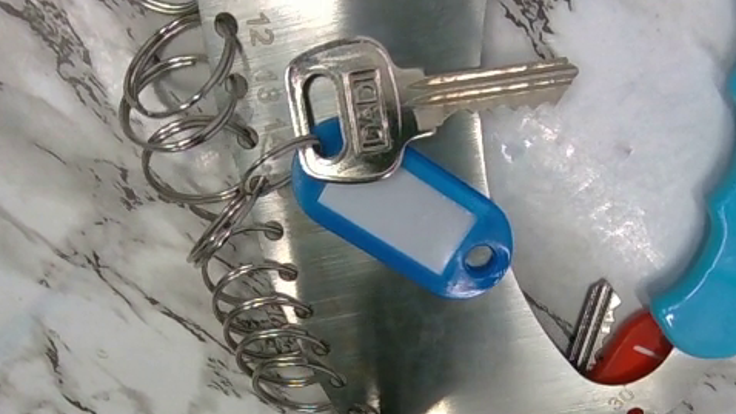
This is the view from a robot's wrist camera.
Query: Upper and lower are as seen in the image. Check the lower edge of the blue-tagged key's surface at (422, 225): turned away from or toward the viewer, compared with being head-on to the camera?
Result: Away.
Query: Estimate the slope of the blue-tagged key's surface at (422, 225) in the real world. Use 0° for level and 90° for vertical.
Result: 5°.
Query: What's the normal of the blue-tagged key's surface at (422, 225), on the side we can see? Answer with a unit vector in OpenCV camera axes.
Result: [-0.03, 0.19, -0.98]
